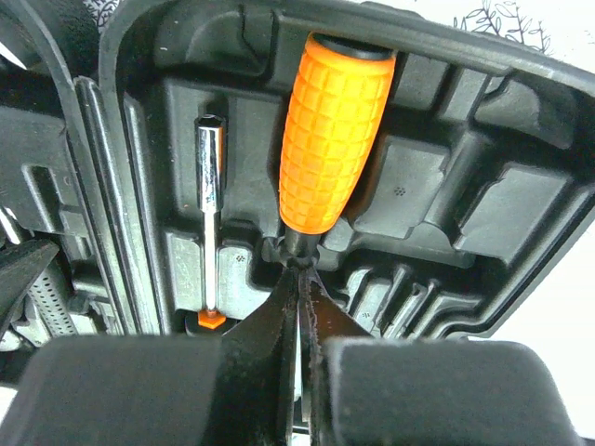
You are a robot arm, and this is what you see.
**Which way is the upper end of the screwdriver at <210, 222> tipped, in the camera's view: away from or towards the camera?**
Towards

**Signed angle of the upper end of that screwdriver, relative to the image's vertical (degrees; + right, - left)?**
0

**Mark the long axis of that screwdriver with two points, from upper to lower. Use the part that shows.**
<211, 115> and <211, 328>

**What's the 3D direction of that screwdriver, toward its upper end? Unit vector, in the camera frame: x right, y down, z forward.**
[0.15, -0.77, -0.62]

